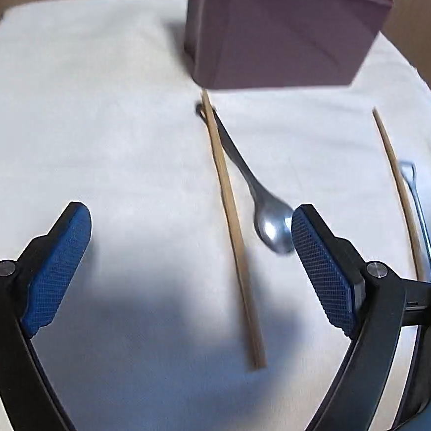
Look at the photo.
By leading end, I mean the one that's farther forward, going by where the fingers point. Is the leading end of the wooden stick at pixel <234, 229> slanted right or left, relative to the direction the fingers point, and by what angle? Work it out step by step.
Ends: upper <203, 89>; lower <261, 368>
Axis, lower to upper (right, down, forward): x=-0.16, y=-0.90, z=0.41
Fingers: x=-0.09, y=-0.54, z=0.84
Result: 8° left.
